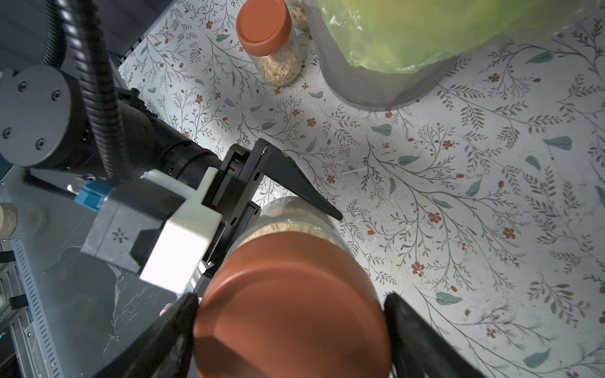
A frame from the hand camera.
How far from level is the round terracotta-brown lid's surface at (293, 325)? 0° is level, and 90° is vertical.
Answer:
20 deg
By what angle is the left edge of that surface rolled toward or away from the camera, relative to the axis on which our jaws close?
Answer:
Away from the camera by 3 deg
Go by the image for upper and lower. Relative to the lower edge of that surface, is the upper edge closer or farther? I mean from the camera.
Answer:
Closer
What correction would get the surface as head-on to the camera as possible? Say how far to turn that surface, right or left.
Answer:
Turn it right by 4 deg
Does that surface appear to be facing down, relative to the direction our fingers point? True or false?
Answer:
False
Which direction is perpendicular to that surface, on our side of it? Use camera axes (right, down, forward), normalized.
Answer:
x=-0.01, y=0.16, z=-0.99
